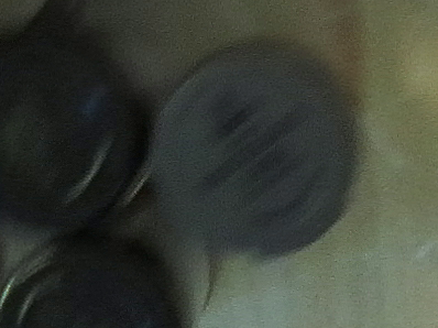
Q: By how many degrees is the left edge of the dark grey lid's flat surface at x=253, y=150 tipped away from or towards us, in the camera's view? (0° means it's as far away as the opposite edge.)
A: 3 degrees away from us
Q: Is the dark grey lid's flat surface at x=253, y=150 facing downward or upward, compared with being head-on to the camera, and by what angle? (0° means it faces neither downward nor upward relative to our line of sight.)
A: 6 degrees downward
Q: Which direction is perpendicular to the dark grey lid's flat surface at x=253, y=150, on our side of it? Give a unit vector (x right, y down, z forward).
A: (-0.08, 0.11, -0.99)
